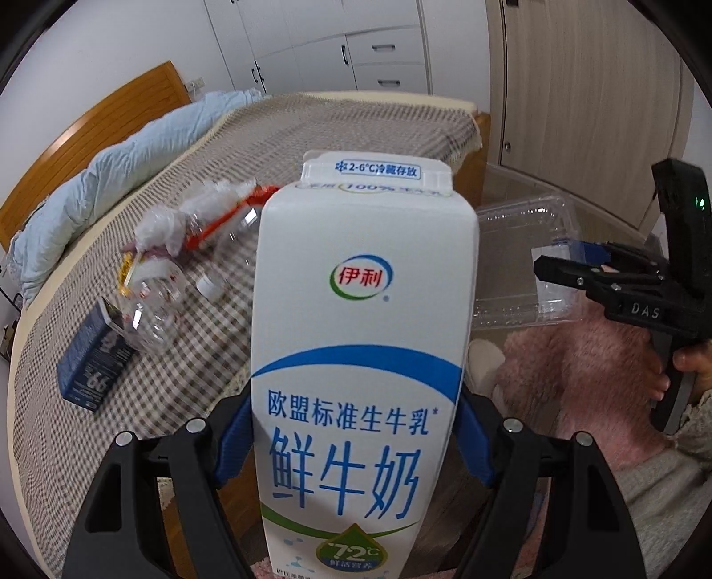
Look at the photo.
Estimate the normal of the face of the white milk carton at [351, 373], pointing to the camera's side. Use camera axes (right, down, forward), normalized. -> (-0.09, -0.03, -1.00)
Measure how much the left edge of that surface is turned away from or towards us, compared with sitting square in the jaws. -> 6° away
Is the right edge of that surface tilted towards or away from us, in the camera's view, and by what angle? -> 6° towards
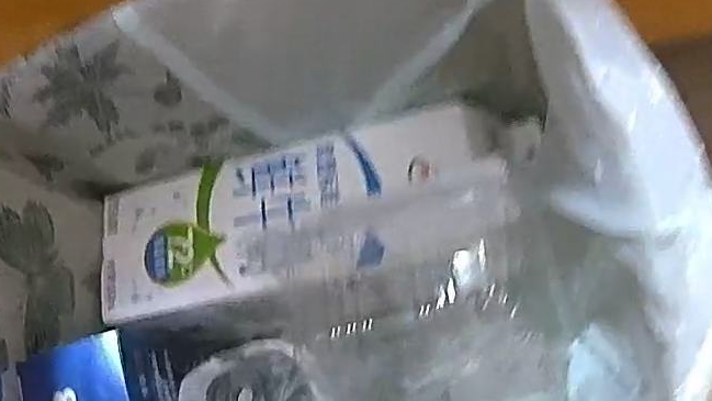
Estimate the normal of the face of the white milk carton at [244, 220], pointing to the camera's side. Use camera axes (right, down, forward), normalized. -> (-0.24, -0.34, -0.91)
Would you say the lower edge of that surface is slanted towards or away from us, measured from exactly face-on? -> towards
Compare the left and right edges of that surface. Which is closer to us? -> right
